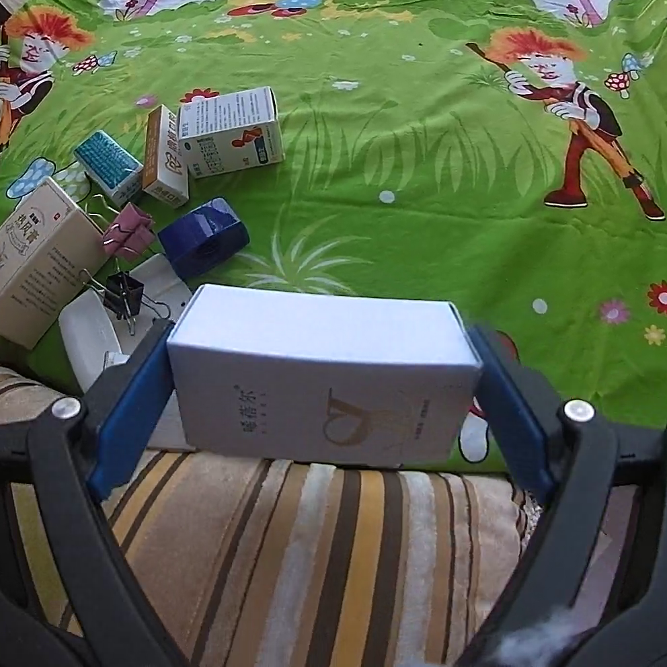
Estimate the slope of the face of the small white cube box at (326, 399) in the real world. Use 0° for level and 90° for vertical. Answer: 50°
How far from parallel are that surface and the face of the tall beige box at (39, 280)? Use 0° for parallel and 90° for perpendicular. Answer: 59°
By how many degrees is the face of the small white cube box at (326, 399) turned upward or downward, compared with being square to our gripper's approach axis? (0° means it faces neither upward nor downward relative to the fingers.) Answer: Upward by 1°
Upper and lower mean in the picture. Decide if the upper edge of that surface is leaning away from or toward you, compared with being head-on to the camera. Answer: Toward me
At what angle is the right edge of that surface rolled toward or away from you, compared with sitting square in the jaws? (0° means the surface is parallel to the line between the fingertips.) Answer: Toward me by 1°
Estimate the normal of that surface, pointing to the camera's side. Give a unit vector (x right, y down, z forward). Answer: x=0.00, y=0.51, z=-0.86
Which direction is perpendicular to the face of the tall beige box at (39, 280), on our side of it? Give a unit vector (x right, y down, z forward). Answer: x=0.81, y=0.51, z=-0.29
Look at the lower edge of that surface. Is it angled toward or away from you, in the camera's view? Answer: Away from me
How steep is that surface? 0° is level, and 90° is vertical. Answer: 86°
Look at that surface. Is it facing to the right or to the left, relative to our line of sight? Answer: To the right
